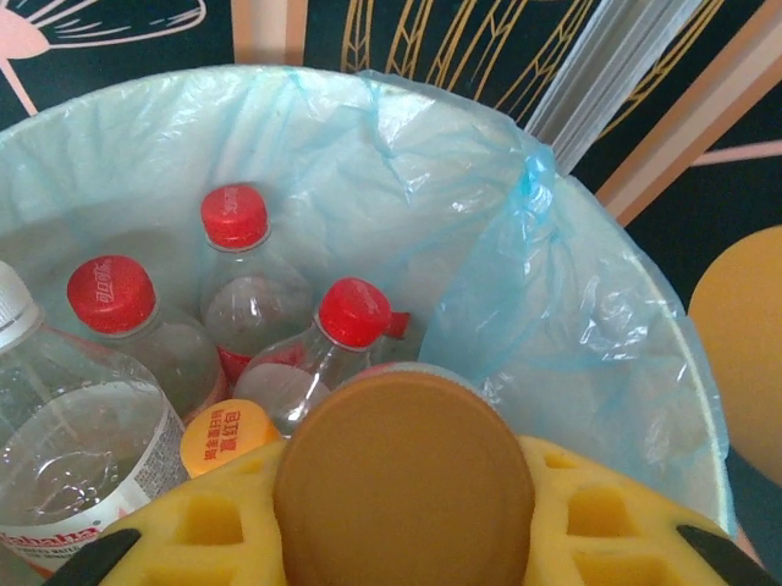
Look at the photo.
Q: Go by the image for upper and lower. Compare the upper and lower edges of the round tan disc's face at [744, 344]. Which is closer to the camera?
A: The upper edge
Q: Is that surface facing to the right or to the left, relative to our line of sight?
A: Left
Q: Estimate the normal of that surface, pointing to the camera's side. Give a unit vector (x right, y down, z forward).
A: [-0.92, 0.17, -0.36]
